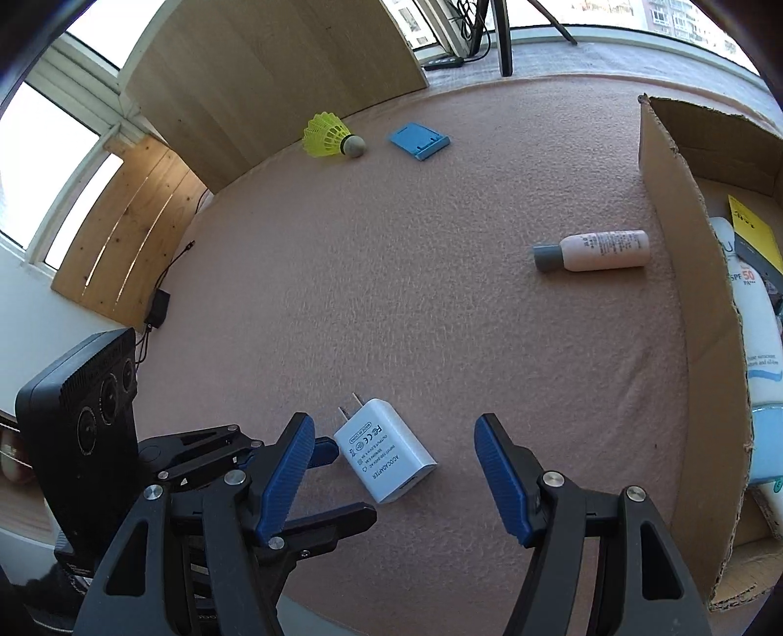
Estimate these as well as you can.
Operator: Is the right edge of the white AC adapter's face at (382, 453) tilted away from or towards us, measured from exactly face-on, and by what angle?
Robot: 27° towards us
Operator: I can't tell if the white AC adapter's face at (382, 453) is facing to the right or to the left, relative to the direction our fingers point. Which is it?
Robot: to the left
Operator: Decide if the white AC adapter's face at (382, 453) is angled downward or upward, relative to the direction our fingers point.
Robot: upward
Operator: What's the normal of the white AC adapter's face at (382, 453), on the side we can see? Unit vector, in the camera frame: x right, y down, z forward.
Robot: [-0.44, -0.40, -0.80]
